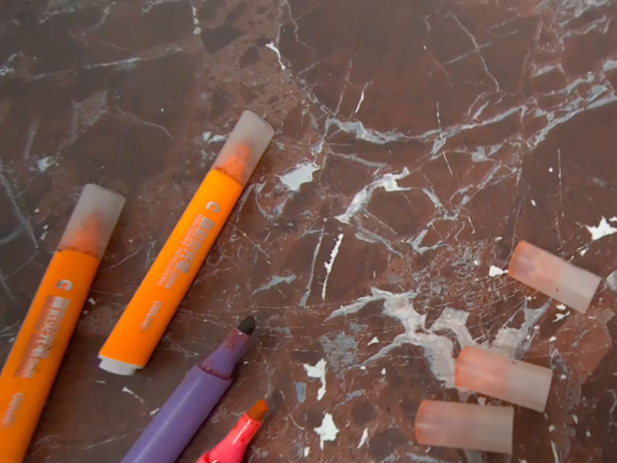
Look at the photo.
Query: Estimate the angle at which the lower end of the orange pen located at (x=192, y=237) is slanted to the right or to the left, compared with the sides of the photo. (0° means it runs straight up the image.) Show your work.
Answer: Ends: lower (x=116, y=373); upper (x=260, y=117)
Result: 29 degrees left.
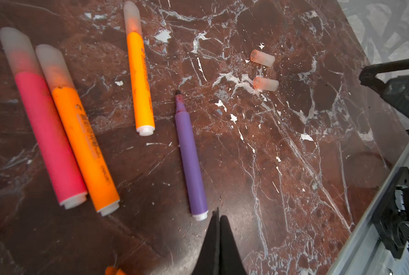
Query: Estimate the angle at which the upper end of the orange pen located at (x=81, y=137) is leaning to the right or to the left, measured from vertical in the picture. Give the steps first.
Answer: Ends: upper (x=45, y=44); lower (x=109, y=213)
Result: 21 degrees left.
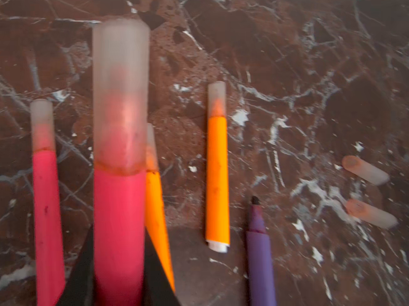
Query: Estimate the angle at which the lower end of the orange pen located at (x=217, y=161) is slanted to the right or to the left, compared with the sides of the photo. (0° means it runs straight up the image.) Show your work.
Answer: Ends: lower (x=217, y=251); upper (x=217, y=81)
Result: 0 degrees.
